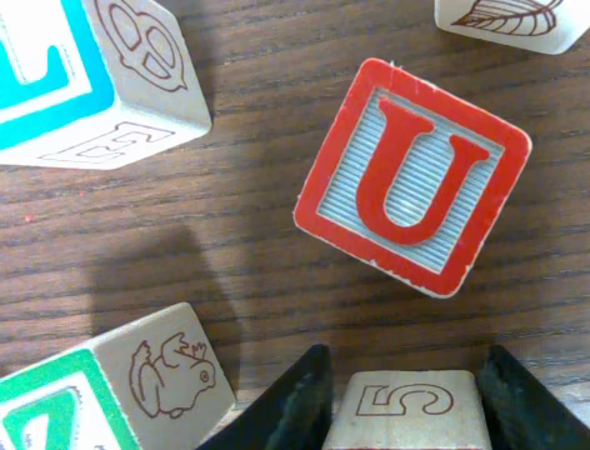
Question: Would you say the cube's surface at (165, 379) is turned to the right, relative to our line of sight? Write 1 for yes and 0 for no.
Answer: 1

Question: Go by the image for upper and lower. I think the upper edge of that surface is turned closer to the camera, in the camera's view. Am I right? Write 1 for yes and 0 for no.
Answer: 0

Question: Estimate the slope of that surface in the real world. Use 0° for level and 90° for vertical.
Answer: 90°

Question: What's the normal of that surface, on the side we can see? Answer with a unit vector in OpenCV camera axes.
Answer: x=0.86, y=-0.39, z=-0.33

